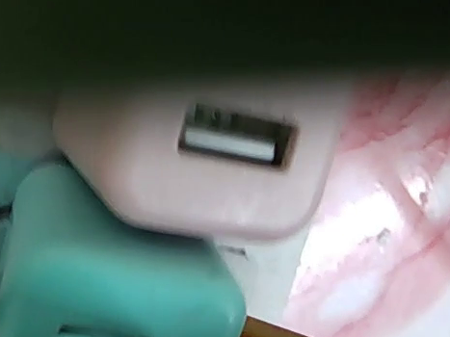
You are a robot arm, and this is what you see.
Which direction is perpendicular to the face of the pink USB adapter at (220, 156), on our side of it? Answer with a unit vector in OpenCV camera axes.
(0.27, 0.21, -0.94)
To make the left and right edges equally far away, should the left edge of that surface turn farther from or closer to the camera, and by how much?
turn it 16 deg farther from the camera
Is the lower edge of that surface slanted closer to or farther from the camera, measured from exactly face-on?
farther
